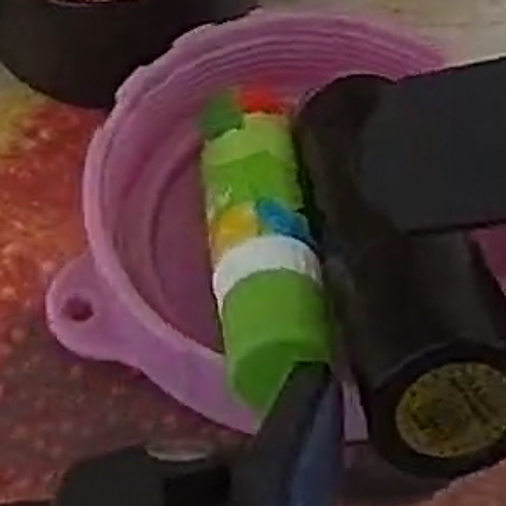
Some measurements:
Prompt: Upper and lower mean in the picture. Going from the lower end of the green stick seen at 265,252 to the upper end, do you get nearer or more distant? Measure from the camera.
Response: more distant

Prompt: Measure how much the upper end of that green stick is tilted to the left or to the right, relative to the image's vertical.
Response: to the left by 6°

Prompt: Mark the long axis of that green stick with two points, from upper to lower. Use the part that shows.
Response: 250,87 and 282,416

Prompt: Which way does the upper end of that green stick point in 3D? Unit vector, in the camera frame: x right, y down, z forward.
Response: (-0.05, -0.62, 0.78)

